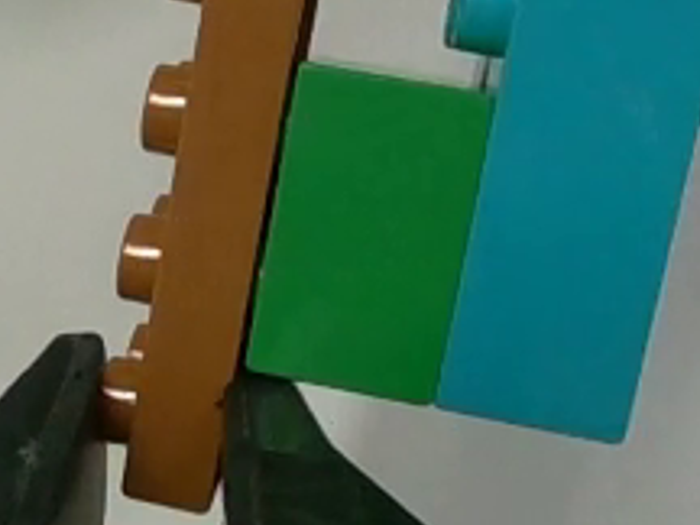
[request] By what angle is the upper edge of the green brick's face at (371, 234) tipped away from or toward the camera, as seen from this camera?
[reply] 8 degrees toward the camera
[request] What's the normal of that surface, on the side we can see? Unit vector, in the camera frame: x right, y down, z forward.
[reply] (-0.02, 0.16, -0.99)
